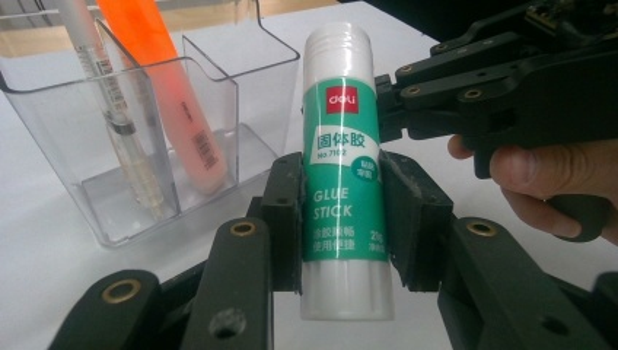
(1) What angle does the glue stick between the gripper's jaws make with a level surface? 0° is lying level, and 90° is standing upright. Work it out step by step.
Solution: Ends: upper (332, 23); lower (352, 320)
Axis, lower to upper (right, down, forward): x=-0.01, y=-0.91, z=0.42
Up: x=0.15, y=-0.67, z=-0.72
Result: 18°
